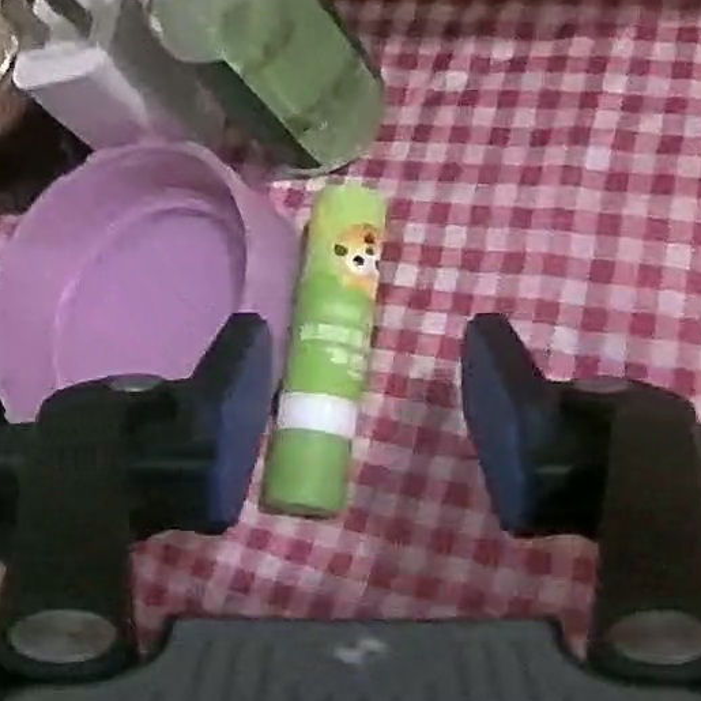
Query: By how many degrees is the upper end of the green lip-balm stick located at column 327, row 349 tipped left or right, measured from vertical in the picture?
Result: right by 8 degrees
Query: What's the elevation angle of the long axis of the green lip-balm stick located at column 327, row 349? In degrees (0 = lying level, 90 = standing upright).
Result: 2 degrees
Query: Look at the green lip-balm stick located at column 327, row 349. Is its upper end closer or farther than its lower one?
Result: farther
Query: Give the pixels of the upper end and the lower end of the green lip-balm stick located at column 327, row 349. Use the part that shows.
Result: column 351, row 180 and column 303, row 518
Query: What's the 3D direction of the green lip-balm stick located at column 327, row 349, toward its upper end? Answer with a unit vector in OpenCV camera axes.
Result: [0.13, -0.96, 0.25]
